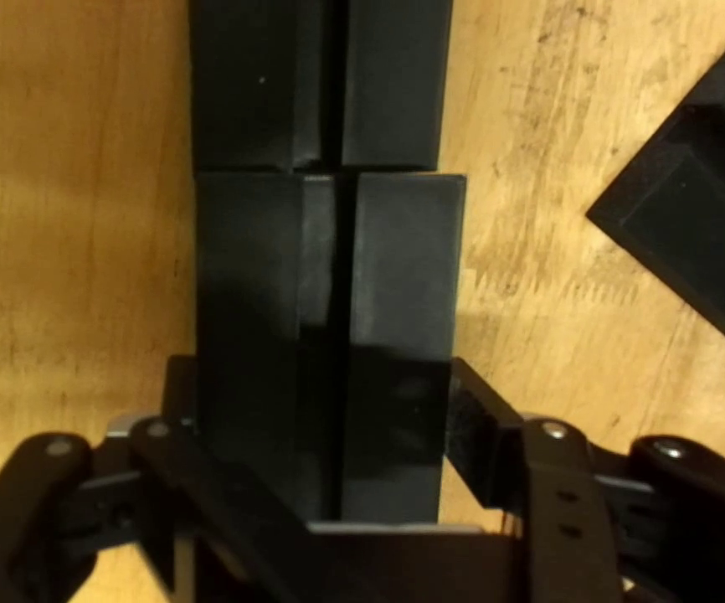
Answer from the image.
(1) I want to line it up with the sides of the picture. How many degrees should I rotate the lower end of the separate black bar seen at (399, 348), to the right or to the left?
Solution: turn it 5° to the right
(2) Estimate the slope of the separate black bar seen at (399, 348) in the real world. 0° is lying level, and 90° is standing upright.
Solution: 4°
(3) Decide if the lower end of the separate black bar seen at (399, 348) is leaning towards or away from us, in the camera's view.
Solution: away from us
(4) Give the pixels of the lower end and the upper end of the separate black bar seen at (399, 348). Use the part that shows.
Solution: (385, 527) and (413, 174)
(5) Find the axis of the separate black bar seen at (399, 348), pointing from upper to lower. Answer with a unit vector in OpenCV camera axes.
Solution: [-0.06, 0.98, 0.20]
